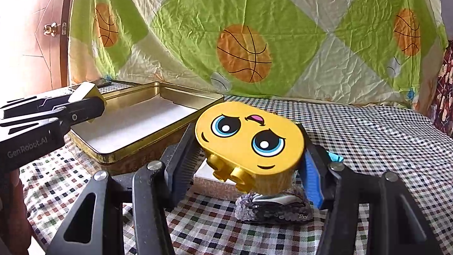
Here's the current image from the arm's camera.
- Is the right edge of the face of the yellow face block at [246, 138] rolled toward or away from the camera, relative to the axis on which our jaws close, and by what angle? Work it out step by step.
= Normal (right, down, forward): (-0.15, -0.61, -0.78)
Line between the fingertips: (1.00, 0.01, -0.09)
Result: toward by 5°
